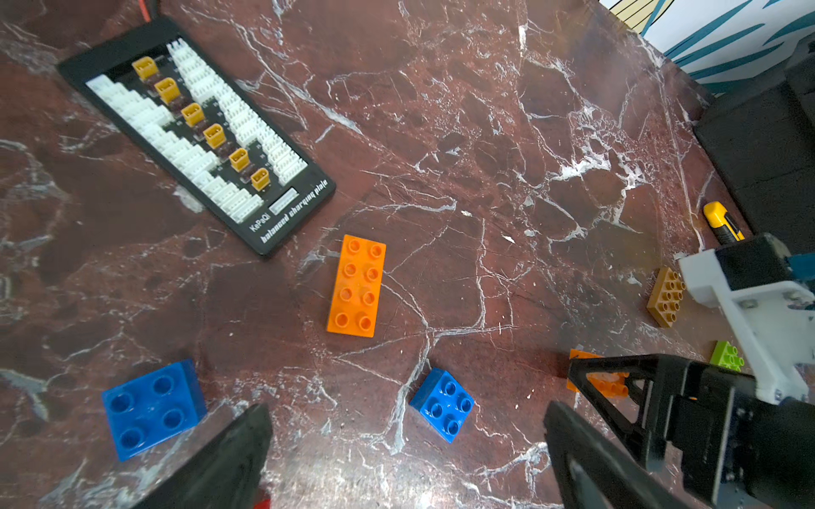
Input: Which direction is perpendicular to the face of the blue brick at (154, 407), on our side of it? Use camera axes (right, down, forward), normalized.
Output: (0.42, -0.26, -0.87)
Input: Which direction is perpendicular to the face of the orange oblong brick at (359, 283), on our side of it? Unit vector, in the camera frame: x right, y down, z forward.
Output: (0.39, -0.21, -0.90)
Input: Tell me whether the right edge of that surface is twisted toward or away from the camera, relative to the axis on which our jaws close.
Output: away from the camera
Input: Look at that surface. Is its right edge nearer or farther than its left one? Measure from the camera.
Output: farther
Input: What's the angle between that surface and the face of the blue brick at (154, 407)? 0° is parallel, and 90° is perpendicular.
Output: 4 deg
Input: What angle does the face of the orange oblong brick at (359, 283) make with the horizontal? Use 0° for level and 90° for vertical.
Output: 1 deg
